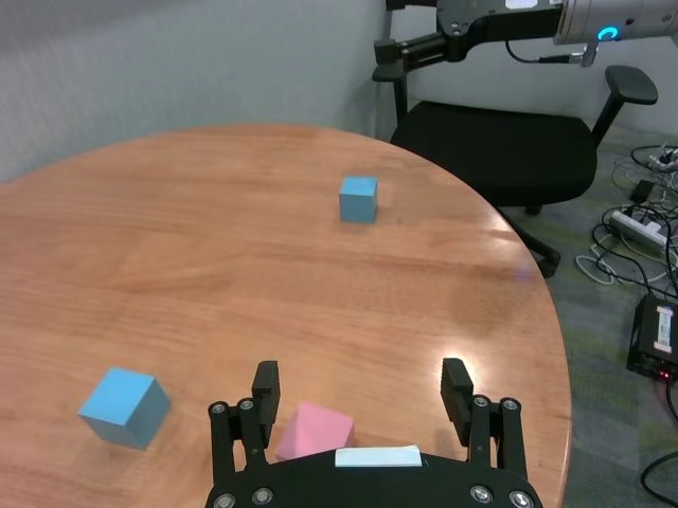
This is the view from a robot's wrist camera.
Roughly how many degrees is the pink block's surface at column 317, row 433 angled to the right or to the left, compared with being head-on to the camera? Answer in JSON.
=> {"direction": "left", "degrees": 5}
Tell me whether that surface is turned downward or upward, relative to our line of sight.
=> up
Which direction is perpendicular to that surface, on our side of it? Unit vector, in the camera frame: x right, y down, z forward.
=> [-0.04, -0.75, -0.66]
